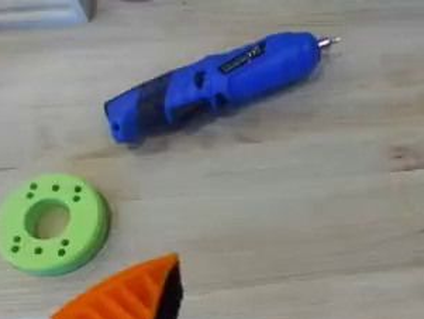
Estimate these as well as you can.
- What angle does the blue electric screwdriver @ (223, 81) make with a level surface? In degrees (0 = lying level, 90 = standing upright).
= 3°
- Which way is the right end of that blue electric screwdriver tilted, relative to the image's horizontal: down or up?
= up
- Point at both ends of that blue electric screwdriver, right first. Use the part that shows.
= (338, 39) and (107, 124)
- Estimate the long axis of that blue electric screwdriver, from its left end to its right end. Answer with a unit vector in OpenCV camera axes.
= [0.93, -0.36, 0.02]
